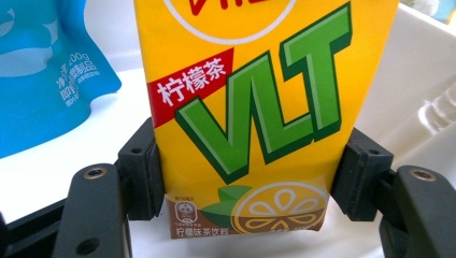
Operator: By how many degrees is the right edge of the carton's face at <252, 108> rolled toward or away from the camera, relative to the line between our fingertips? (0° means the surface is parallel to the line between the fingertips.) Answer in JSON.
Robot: {"direction": "away", "degrees": 1}
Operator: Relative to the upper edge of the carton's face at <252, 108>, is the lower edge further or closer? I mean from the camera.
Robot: Further
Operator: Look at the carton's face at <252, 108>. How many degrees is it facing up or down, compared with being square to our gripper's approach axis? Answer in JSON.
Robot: {"direction": "down", "degrees": 11}
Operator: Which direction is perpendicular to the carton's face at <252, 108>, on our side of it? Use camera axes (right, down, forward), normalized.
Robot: [0.01, 0.48, -0.87]
